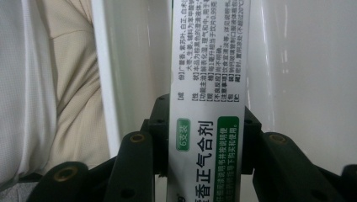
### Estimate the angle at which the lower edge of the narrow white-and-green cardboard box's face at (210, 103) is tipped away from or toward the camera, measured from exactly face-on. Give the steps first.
Normal (right, down, forward): (-0.04, 0.07, -1.00)
Result: away from the camera by 5°

